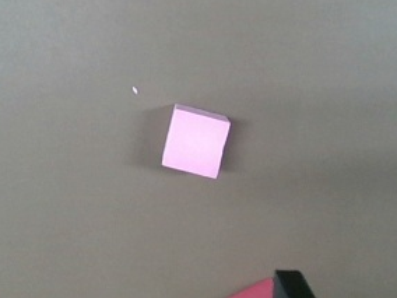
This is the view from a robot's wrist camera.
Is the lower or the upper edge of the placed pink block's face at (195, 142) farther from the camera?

The lower edge.

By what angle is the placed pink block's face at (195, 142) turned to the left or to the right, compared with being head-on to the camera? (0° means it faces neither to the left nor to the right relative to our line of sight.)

0 deg.

